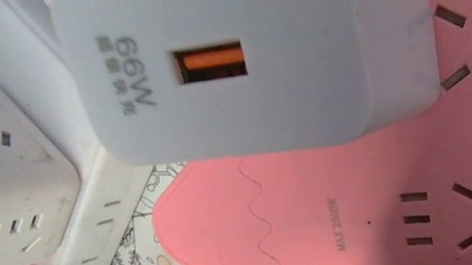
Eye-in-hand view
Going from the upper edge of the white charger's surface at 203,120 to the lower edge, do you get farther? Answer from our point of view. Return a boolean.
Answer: true
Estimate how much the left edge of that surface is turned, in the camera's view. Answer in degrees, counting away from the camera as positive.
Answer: 32
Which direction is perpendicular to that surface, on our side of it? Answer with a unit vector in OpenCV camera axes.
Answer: (-0.47, 0.19, -0.86)
